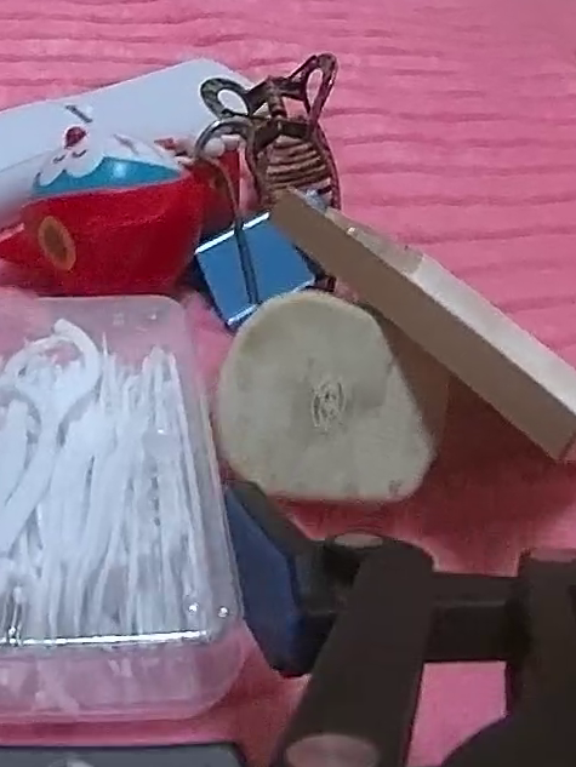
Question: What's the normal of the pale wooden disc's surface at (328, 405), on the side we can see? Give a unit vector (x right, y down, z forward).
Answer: (0.10, -0.01, -0.99)

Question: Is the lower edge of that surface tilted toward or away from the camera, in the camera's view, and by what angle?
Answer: away from the camera by 1 degree

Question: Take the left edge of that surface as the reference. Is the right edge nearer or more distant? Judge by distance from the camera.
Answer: more distant

